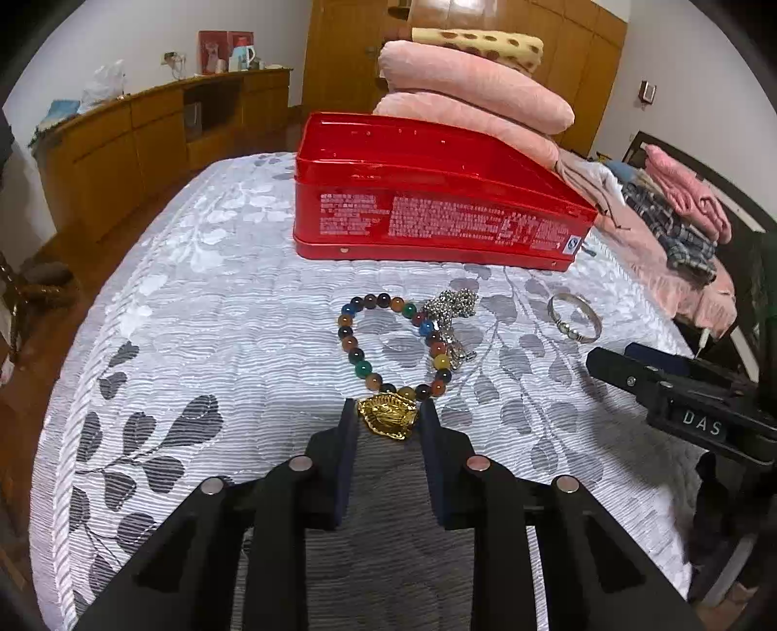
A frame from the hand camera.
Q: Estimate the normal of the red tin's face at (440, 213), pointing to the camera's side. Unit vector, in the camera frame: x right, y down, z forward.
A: [0.18, 0.72, -0.67]
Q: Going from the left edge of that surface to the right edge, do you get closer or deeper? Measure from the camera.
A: Deeper
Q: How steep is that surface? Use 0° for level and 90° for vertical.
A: 89 degrees
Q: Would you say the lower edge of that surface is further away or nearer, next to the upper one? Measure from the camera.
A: Further away
